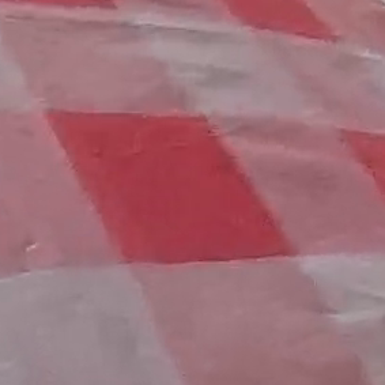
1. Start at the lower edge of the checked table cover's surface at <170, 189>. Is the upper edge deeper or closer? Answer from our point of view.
deeper
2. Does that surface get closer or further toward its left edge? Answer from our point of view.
closer
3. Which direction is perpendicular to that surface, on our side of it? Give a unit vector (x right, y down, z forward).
[0.40, -0.72, -0.57]
